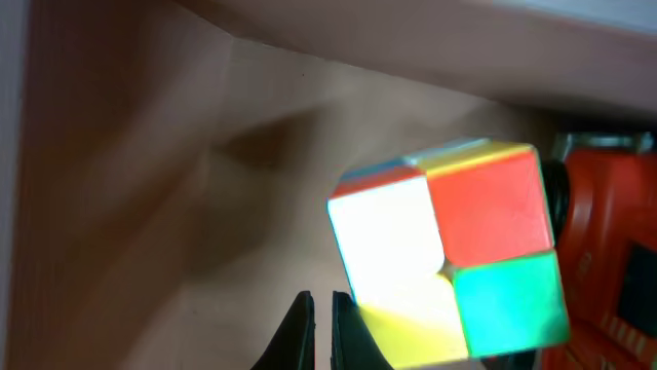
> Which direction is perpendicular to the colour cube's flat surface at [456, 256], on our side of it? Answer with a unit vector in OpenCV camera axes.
[-0.10, 0.12, -0.99]
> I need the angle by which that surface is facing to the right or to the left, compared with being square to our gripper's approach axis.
To the left by 6°.
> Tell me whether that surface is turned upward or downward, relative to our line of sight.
Downward.
